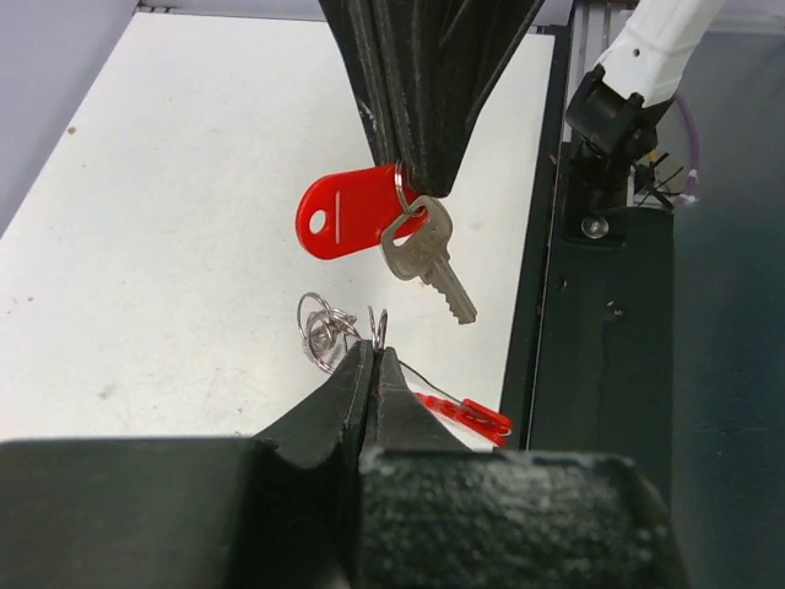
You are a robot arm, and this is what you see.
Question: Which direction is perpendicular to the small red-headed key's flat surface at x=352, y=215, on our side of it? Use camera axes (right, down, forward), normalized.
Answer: [0.67, 0.30, -0.68]

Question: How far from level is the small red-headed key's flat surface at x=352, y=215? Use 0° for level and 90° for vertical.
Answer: 65°

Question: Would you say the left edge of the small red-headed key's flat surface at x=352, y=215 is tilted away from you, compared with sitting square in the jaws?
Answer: No

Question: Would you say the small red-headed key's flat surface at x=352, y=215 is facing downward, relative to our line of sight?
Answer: Yes

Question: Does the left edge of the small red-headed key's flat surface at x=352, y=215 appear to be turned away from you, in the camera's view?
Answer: No

